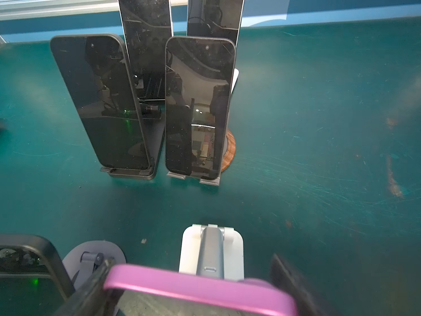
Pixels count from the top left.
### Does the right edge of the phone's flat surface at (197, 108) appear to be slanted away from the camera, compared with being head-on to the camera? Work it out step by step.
Normal (right, down, forward): (-0.14, 0.45, -0.88)
Result: No.

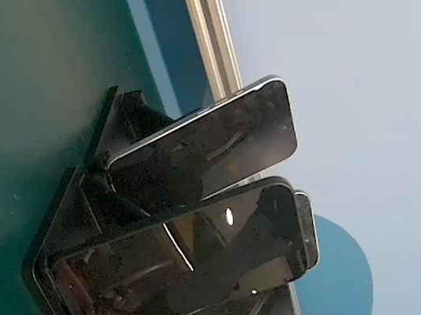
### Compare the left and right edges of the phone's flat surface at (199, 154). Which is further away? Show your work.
Normal (right, down, forward): (0.34, 0.48, -0.81)
Result: Right.

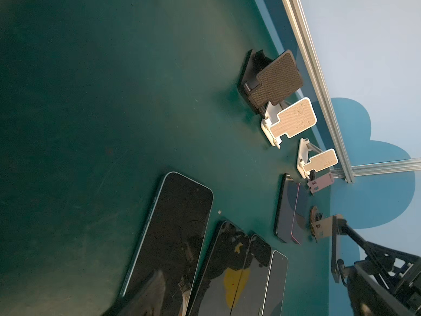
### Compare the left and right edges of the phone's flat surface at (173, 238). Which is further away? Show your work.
Normal (right, down, forward): (0.65, -0.12, -0.75)
Result: Right.

